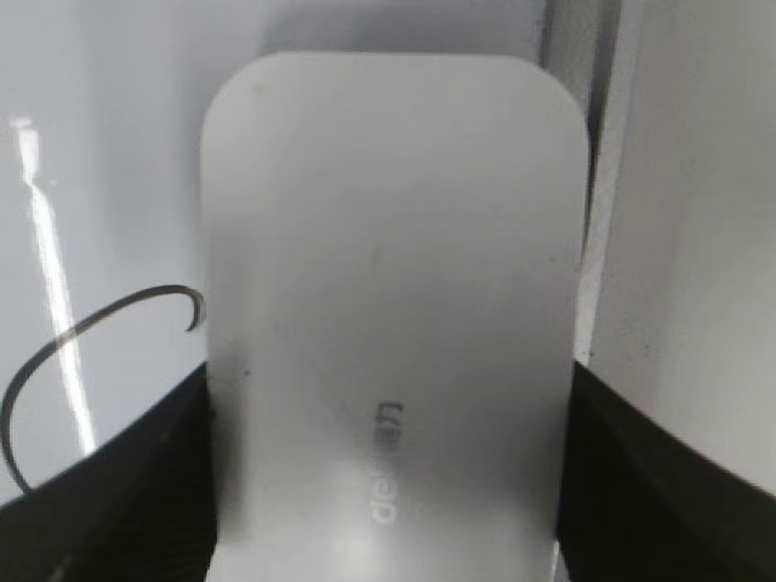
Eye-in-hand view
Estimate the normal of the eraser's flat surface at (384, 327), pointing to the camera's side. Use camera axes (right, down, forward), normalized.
(-0.04, 0.16, -0.99)
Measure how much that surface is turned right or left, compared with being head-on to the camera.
left by 2°
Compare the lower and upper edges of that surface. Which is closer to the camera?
the upper edge
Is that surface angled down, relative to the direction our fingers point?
no
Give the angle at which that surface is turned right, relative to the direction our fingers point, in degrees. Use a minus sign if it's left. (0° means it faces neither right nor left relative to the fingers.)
-4
